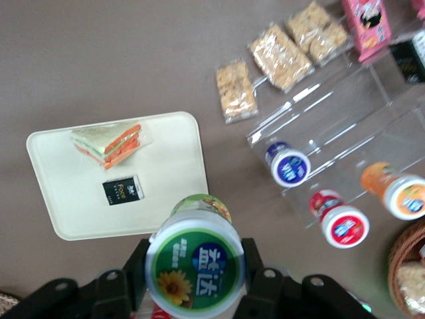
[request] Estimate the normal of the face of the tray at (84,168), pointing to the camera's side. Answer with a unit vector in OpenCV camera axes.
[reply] [-0.05, 0.26, -0.97]
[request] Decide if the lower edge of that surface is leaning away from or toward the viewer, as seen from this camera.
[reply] Away
